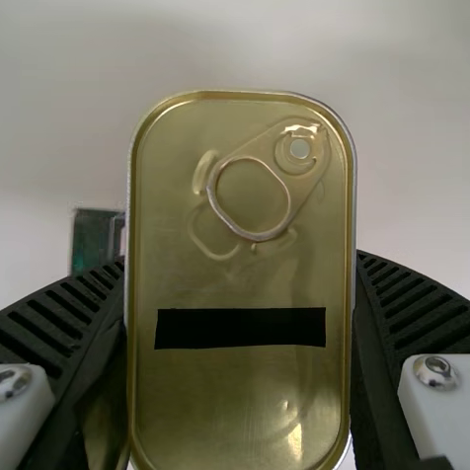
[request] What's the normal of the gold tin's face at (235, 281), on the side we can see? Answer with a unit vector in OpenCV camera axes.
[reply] [-0.01, 0.01, -1.00]
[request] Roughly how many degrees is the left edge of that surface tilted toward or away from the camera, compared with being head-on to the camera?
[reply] 0°.
